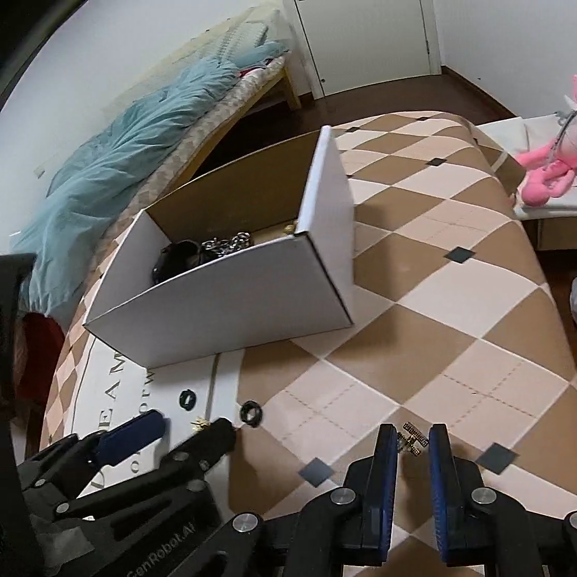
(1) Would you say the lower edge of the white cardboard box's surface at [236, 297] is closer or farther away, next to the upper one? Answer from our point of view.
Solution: Farther away.
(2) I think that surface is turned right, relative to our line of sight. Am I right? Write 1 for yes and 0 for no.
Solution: 0
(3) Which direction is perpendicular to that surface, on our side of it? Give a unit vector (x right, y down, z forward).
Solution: x=-0.10, y=0.77, z=-0.63
